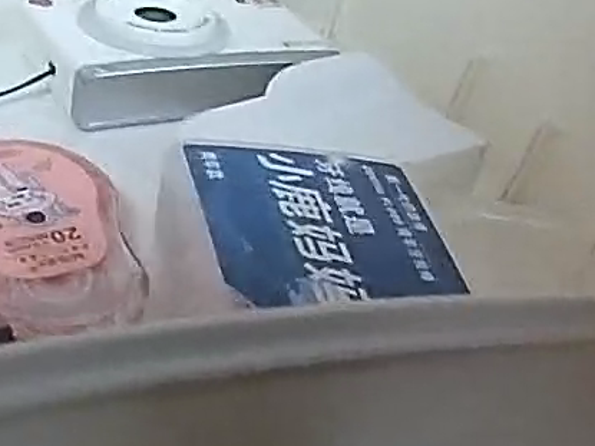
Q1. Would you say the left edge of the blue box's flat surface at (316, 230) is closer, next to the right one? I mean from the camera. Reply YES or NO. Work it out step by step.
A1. Normal (right, down, forward): (0.25, -0.79, -0.56)
Result: YES

